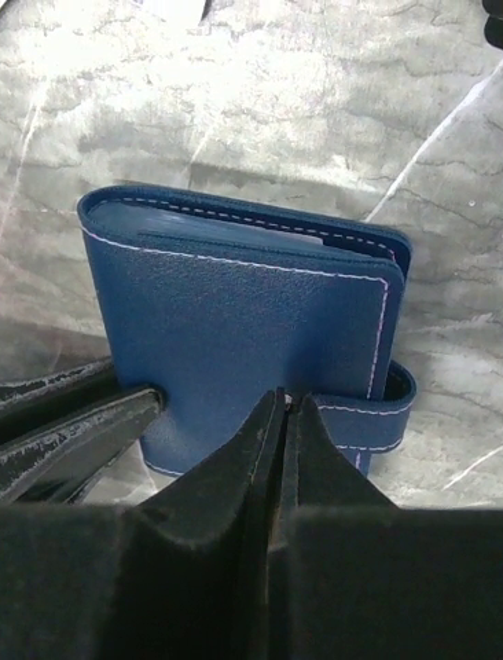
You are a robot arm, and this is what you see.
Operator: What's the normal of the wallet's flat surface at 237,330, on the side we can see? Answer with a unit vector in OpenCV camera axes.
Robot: (-0.26, 0.69, -0.67)
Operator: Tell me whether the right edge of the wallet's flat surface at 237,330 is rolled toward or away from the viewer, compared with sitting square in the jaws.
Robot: Toward.
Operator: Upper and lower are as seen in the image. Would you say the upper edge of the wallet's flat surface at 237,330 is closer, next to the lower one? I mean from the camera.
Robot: Yes.
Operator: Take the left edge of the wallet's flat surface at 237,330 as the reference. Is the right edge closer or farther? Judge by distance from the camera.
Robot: Closer.
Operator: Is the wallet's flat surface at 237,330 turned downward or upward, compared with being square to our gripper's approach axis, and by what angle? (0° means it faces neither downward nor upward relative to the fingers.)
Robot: Up by 5 degrees.
